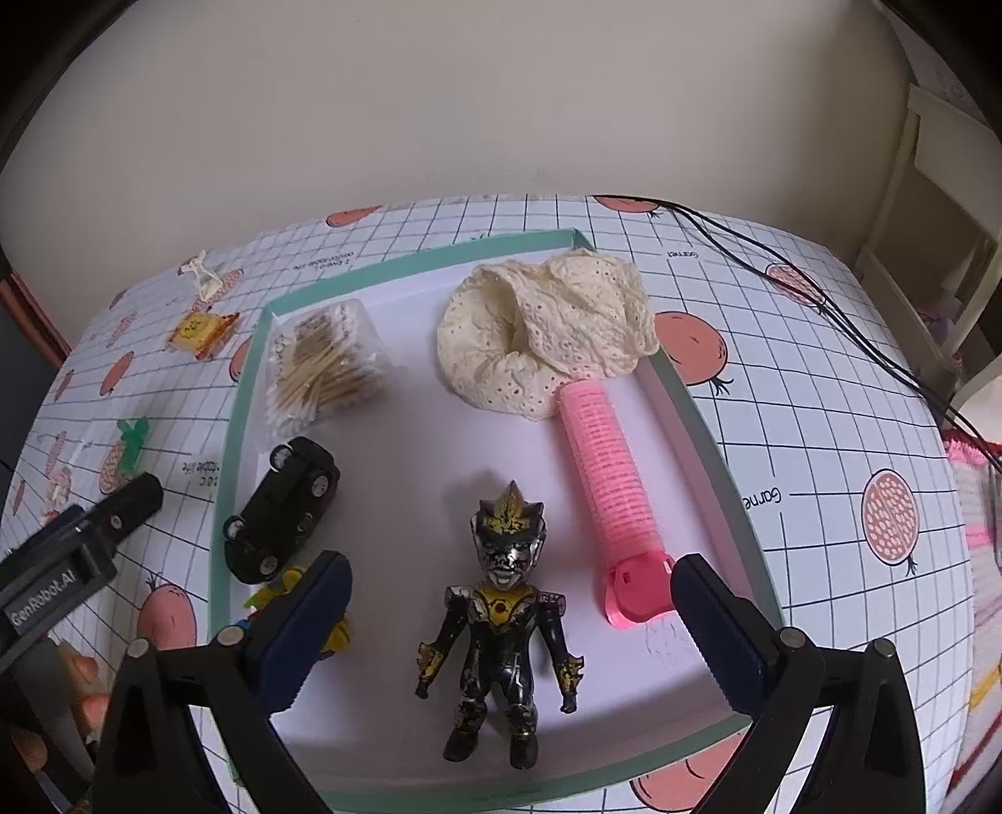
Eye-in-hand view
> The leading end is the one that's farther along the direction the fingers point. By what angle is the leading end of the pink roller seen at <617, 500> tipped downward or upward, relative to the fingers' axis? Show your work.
Ends: upper <578, 381>; lower <650, 621>
Axis, lower to upper (right, down, forward): (-0.14, -0.77, 0.62)
Fingers: (0.02, -0.17, 0.99)
Result: 42 deg upward.
